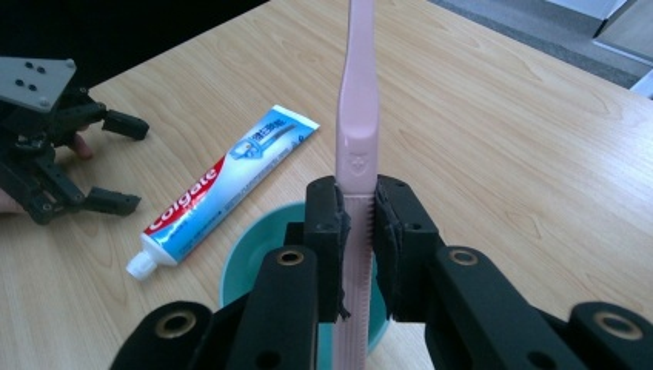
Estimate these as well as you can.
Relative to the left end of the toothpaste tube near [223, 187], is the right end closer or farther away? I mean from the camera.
Farther away

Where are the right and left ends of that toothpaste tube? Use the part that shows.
[304, 110] and [132, 275]

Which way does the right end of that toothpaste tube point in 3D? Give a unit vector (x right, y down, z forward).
x=0.56, y=-0.67, z=0.49

